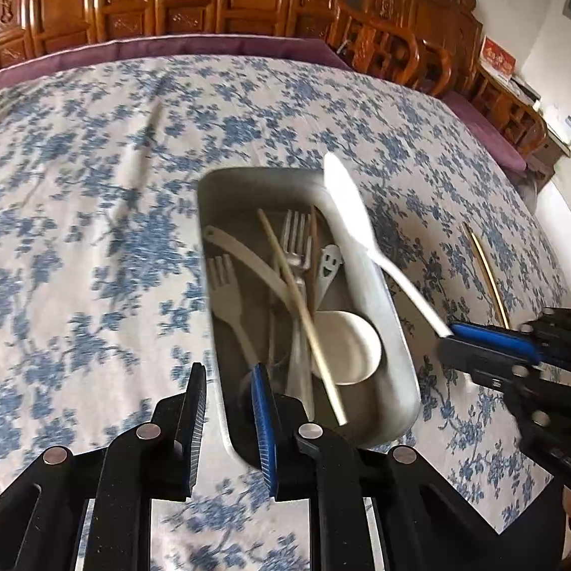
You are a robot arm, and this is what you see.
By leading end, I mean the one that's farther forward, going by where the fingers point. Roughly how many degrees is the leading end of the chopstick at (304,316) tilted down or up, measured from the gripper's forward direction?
up by 40°
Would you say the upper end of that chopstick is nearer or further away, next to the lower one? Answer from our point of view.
further away
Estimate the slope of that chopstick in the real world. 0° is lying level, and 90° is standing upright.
10°
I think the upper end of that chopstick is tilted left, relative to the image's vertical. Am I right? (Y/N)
Y
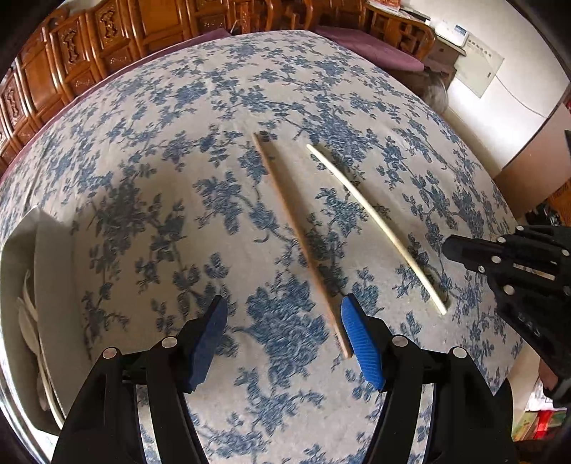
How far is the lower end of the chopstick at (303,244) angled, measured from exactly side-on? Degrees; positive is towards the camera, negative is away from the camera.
21
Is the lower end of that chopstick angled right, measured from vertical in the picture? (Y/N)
Y
